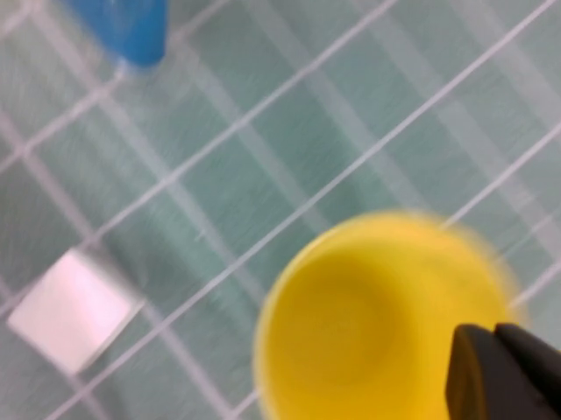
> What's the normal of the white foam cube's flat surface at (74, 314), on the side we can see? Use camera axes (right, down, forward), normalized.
x=0.17, y=-0.04, z=-0.98
